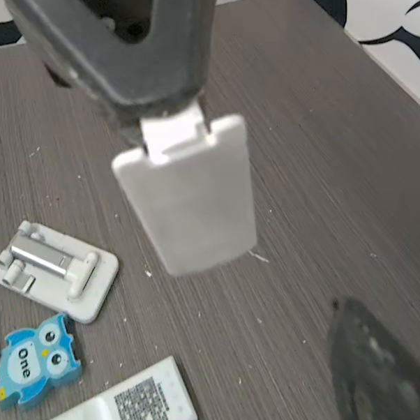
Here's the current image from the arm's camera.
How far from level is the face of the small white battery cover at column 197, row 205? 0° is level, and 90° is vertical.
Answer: 89°
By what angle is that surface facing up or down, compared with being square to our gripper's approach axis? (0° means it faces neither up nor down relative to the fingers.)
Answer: Down by 12°
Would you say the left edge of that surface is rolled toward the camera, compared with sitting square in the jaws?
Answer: Yes
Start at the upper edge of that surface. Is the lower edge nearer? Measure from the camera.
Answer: No
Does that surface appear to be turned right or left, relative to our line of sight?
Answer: Right
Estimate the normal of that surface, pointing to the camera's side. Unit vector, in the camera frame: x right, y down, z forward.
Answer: x=0.26, y=0.81, z=-0.53
